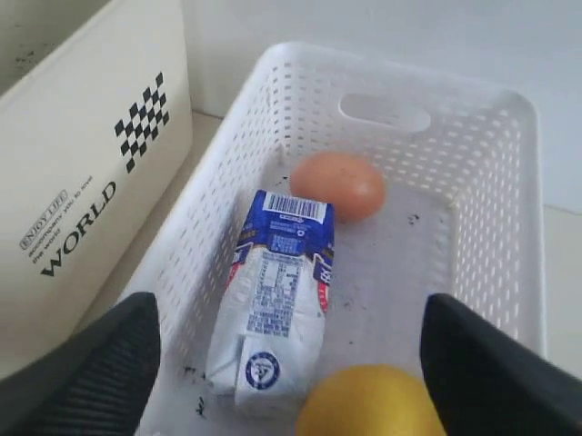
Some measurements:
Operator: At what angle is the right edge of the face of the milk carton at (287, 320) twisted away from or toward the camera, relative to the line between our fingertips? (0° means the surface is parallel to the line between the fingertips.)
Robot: 7 degrees away
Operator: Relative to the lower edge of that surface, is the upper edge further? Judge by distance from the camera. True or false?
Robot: true
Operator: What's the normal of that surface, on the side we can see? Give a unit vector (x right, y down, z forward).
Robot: [0.15, -0.50, -0.85]
